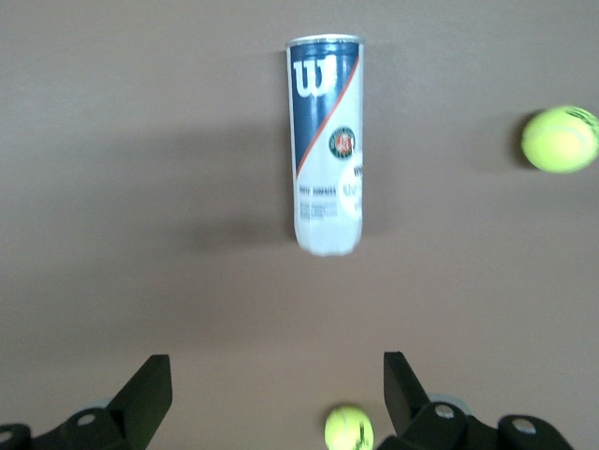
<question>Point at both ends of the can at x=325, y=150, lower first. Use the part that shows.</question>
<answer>x=328, y=255 and x=323, y=34</answer>
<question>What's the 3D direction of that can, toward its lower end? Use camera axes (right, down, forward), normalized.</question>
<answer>x=0.04, y=0.95, z=0.32</answer>
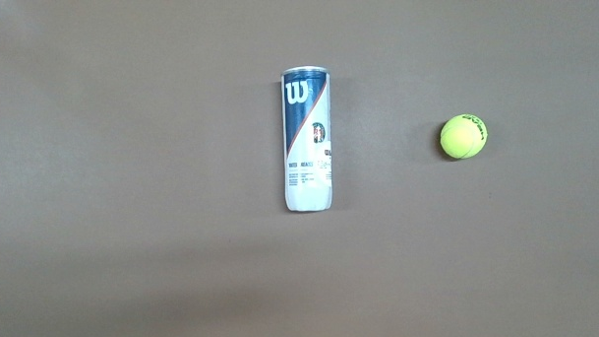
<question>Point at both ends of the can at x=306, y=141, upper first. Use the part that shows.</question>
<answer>x=304, y=66 and x=308, y=211</answer>
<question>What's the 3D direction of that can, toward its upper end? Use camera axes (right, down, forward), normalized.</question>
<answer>x=-0.03, y=-1.00, z=0.02</answer>
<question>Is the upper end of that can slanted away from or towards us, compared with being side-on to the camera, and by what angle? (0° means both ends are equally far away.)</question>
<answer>away from us by 5 degrees</answer>
